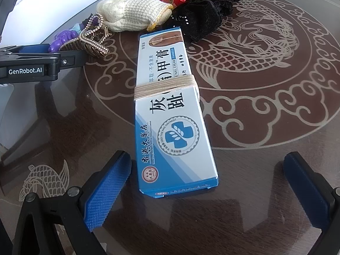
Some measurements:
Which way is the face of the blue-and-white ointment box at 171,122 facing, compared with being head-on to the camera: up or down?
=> up
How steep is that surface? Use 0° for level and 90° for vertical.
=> 3°
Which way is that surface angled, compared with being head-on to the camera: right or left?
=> left
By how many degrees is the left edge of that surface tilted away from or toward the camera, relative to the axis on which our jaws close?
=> 3° away from the camera
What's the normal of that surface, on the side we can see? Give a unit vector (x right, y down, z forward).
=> x=-0.22, y=-0.47, z=-0.86
